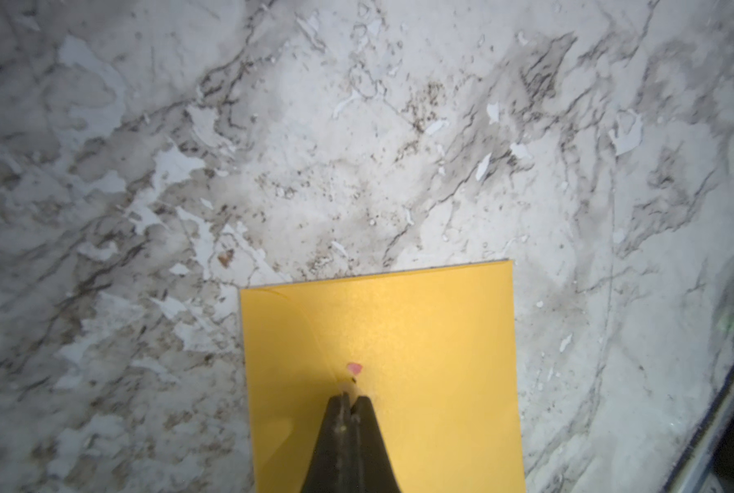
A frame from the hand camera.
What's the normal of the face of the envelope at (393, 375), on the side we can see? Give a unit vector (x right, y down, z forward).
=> x=0.35, y=0.00, z=-0.94
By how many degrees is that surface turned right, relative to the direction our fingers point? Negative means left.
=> 18
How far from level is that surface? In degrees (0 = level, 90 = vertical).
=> 0 degrees
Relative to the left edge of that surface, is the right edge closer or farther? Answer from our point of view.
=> Farther
